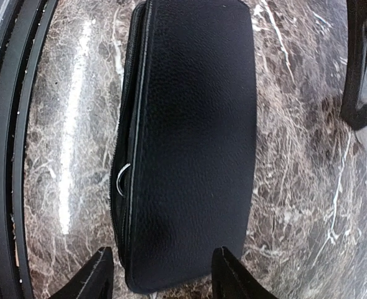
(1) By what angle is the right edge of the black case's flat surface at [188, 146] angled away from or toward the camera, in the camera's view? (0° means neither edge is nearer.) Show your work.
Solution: Normal (right, down, forward): [0.46, 0.01, -0.89]
Result: 29 degrees away from the camera
